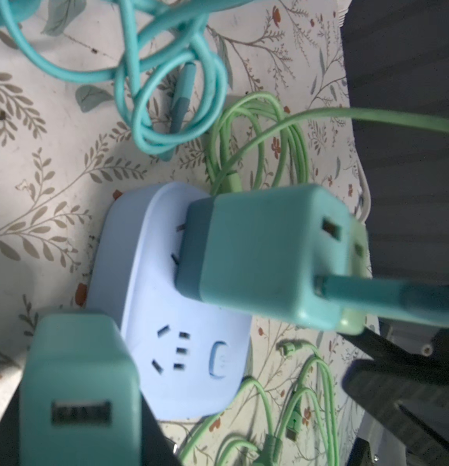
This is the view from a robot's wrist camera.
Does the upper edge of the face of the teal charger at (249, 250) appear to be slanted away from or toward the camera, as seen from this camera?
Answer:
Away.
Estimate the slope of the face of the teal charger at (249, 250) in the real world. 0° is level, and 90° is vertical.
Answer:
88 deg.
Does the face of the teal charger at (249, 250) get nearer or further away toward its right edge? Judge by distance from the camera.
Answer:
Nearer.
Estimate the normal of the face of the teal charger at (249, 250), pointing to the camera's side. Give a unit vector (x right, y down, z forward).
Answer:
(-0.50, -0.28, -0.82)
